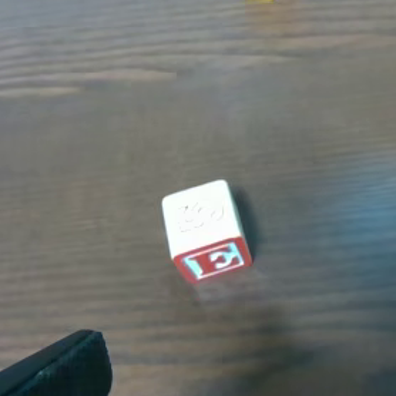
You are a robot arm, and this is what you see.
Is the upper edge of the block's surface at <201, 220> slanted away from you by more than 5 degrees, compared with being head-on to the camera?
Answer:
Yes.
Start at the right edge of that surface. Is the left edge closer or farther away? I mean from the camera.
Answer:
Farther away.
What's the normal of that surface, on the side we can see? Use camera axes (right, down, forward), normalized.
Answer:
(-0.28, -0.49, -0.82)
